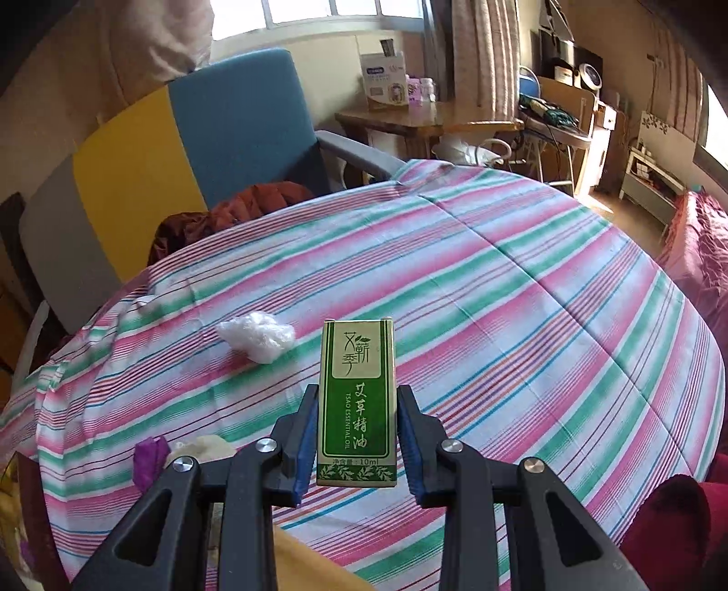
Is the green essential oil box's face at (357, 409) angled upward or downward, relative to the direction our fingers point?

up

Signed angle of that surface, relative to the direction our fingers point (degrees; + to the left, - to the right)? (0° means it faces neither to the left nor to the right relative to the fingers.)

8

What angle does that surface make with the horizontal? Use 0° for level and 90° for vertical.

13°

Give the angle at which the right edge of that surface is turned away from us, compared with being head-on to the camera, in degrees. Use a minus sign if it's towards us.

-6

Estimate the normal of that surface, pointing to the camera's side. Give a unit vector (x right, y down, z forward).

(-0.09, -0.52, -0.85)

